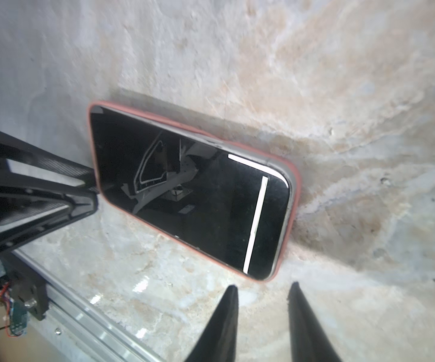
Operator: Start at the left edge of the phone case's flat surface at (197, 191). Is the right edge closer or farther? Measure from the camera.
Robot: Closer
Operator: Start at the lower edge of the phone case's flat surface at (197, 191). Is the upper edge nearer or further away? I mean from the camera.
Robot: Nearer
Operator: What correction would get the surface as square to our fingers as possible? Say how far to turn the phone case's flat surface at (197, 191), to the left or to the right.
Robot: Turn it right by 23°
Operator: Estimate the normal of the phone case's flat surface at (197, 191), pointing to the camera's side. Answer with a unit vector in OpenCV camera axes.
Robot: x=-0.56, y=0.29, z=-0.77
